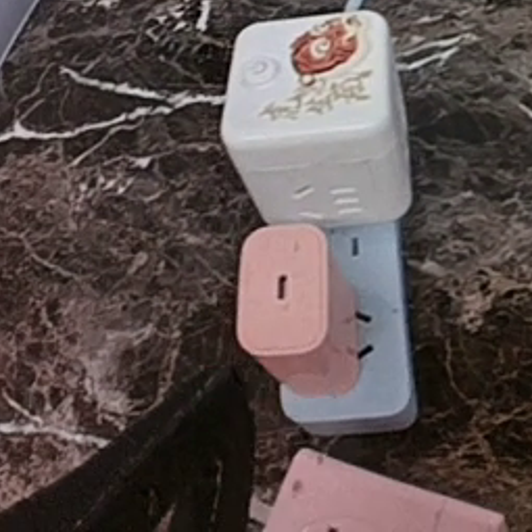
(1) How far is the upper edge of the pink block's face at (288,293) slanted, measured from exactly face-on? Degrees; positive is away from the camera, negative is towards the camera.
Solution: 25
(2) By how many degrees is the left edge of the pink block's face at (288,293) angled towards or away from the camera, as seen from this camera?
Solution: 17 degrees away
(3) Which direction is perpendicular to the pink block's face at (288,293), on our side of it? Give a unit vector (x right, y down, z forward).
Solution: x=-0.29, y=-0.44, z=-0.85
